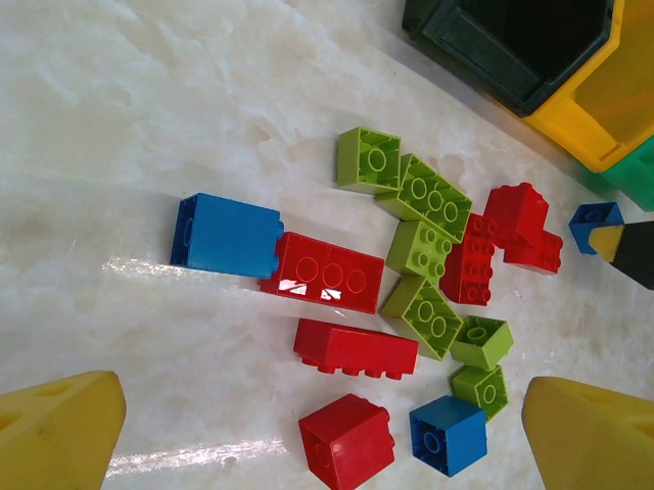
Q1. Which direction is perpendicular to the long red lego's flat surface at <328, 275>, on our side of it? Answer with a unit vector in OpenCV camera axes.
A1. [0.55, 0.08, -0.83]

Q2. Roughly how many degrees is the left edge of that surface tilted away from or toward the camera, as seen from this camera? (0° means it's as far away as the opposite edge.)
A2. 34 degrees toward

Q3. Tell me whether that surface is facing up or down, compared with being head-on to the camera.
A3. down

